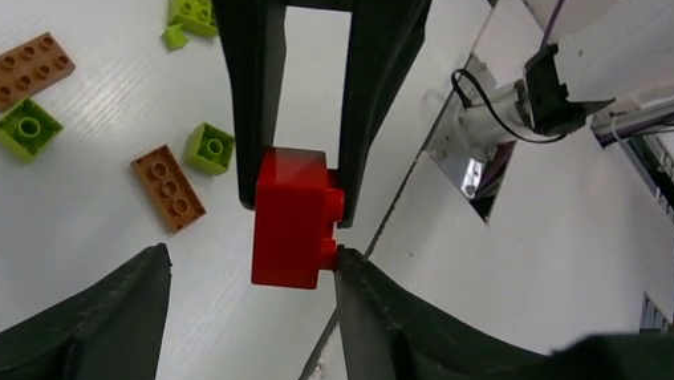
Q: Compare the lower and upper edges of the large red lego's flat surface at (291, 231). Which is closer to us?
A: the upper edge
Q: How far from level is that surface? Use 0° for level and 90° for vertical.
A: 51°
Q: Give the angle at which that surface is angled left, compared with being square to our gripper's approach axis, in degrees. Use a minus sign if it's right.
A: 5
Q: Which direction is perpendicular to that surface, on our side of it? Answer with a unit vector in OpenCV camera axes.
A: x=0.05, y=0.35, z=-0.93
